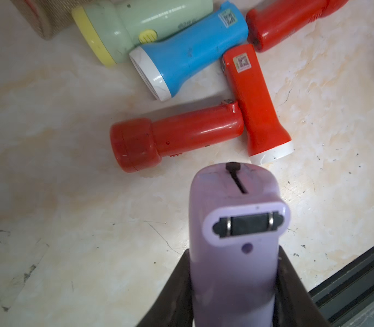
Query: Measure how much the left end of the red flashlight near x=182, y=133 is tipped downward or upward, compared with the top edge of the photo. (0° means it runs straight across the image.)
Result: 17° down
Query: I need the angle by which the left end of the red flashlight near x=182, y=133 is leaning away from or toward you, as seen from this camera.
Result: 4° toward
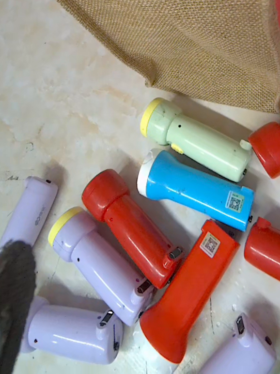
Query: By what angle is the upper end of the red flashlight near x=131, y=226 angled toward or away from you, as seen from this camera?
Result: 16° away
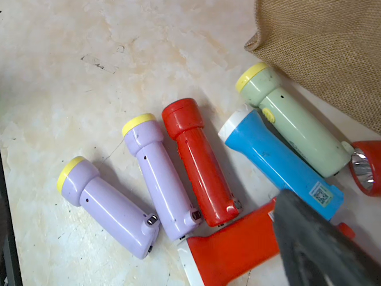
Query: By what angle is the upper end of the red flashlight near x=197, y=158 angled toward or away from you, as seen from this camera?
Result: 10° away
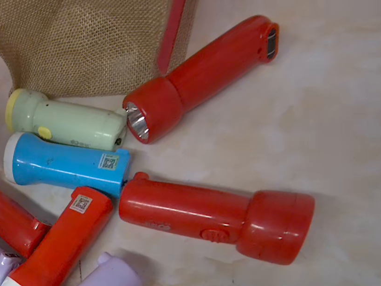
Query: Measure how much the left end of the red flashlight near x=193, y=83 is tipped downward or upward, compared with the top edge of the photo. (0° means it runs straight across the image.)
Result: 35° down
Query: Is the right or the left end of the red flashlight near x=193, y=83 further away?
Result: right
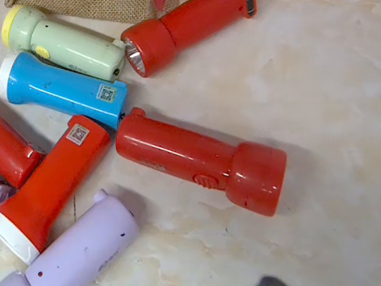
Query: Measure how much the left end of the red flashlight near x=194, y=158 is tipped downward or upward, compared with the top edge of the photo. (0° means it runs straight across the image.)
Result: 19° up
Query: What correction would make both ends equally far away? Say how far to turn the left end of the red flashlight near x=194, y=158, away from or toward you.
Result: turn it 10° toward me
